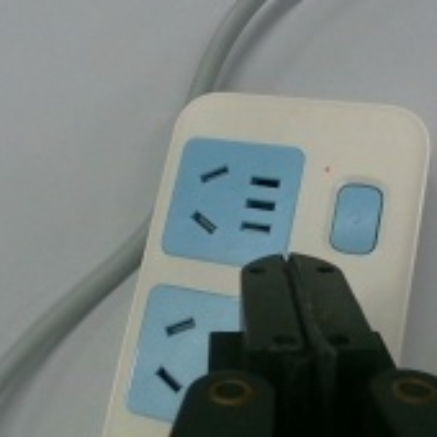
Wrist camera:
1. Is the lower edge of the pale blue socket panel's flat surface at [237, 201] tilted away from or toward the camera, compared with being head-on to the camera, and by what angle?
toward by 20°
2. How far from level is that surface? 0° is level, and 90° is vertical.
1°
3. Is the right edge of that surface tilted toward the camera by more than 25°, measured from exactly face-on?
no
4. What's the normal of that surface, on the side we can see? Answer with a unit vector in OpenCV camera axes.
(-0.26, -0.30, -0.92)
